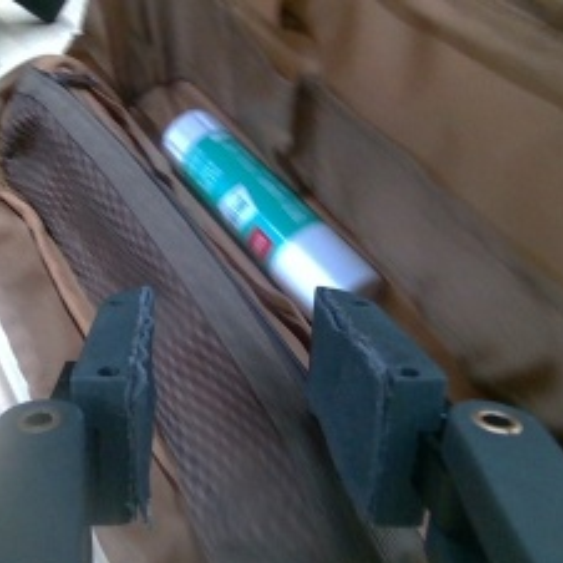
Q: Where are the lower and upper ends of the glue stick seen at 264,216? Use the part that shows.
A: 353,311 and 175,120
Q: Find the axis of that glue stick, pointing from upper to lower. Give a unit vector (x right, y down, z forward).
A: [0.60, 0.69, -0.40]
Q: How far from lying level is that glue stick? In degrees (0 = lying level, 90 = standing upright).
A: 1 degree
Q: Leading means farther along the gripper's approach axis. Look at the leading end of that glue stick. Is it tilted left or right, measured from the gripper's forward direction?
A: left
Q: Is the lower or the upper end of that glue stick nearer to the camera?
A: lower
